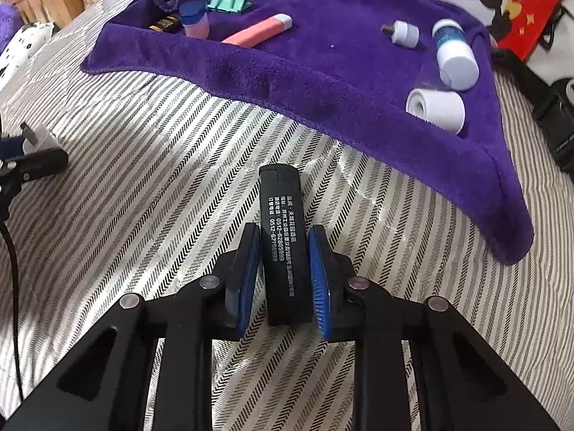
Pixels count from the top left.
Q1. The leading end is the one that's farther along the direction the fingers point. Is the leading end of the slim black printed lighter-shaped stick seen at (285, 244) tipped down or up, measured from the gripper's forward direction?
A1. Up

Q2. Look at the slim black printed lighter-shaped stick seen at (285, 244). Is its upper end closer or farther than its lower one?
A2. Farther

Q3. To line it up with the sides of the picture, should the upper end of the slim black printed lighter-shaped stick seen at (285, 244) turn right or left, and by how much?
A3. Turn it 6° right

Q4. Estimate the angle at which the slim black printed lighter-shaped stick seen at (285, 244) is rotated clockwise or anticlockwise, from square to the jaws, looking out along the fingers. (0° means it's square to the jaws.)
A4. 7° anticlockwise

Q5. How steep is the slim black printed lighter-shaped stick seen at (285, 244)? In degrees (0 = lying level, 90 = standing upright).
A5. 1°

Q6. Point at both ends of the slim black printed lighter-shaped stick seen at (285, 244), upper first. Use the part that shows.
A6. (277, 163) and (293, 325)

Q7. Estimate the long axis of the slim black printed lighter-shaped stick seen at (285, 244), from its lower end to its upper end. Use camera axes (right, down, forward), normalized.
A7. (-0.10, -0.94, 0.31)

